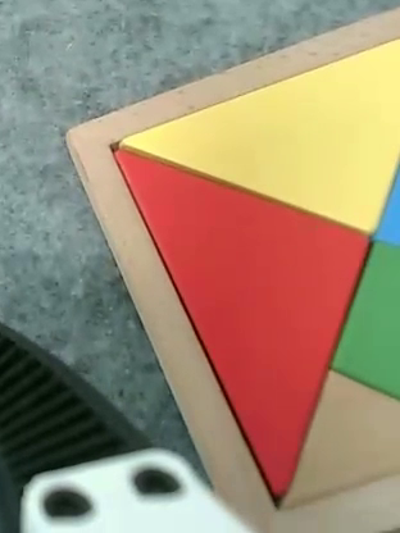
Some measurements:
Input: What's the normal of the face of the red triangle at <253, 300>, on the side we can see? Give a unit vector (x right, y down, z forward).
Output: [0.16, -0.27, -0.95]
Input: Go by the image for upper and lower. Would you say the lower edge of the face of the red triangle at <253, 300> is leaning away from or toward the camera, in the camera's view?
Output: toward the camera
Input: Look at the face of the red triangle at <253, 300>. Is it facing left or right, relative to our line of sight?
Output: right
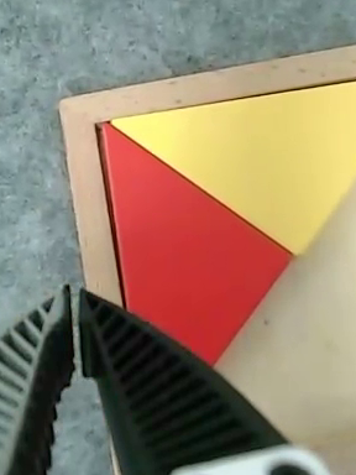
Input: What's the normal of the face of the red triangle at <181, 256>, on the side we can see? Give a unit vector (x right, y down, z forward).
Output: [0.02, -0.13, -0.99]
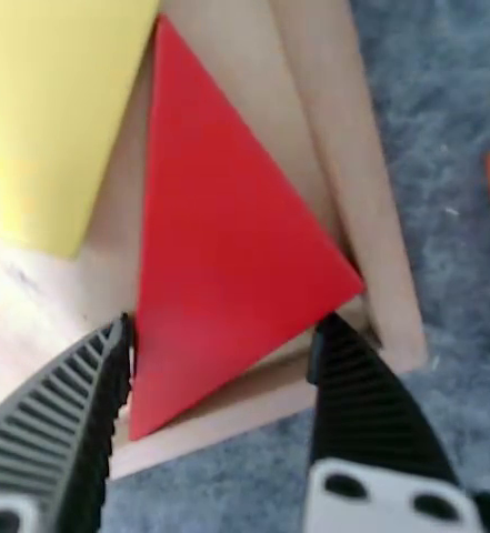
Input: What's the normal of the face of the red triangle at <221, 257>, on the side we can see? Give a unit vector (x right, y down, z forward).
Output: [0.12, 0.49, -0.86]
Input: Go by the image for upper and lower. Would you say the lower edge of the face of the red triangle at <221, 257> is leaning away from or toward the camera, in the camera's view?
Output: away from the camera
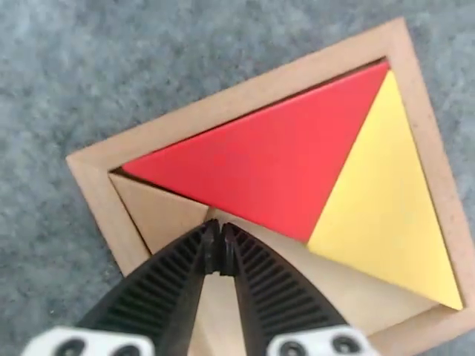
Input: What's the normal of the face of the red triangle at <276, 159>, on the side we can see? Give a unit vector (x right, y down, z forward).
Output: [0.08, 0.15, -0.99]
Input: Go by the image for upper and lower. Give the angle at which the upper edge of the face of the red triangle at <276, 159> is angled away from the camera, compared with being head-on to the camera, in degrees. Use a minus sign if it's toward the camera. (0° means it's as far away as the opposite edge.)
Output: -5
